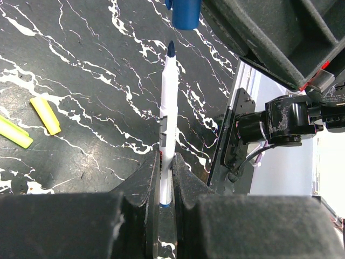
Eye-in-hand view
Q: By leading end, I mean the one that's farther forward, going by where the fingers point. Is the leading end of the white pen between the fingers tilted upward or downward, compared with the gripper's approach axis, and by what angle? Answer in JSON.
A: {"direction": "up", "degrees": 71}
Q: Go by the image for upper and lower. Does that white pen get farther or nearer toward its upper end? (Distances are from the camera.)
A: Nearer.
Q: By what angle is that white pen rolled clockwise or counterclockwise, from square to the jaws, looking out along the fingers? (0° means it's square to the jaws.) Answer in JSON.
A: {"direction": "CW", "degrees": 2}
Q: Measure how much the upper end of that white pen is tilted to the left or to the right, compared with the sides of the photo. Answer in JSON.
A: {"direction": "right", "degrees": 3}
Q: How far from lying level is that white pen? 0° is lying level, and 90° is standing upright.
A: 32 degrees.
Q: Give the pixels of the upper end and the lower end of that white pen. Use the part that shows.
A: x=172, y=40 and x=164, y=206
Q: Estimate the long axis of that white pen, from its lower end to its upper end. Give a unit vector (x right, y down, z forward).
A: x=0.05, y=-0.86, z=-0.51
